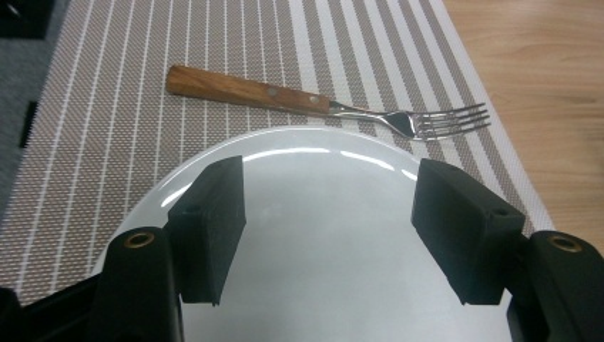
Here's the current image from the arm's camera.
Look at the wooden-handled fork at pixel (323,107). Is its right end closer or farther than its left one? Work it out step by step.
Ends: right (485,138); left (166,76)
Axis, left to right (right, down, forward): [0.97, 0.14, 0.22]
Result: Farther
